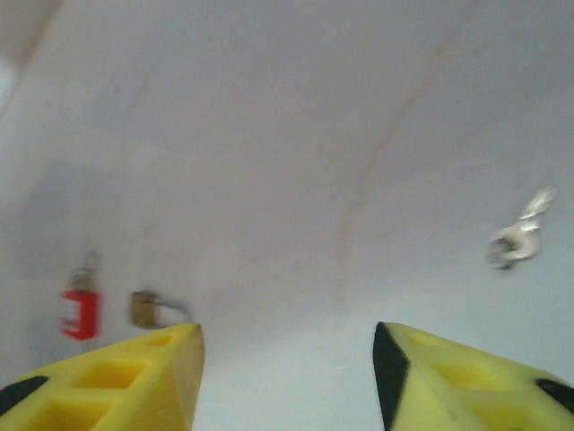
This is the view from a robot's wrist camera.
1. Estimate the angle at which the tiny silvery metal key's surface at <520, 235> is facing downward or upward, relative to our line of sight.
0 deg
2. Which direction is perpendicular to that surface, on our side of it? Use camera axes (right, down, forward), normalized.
[-0.57, -0.04, -0.82]
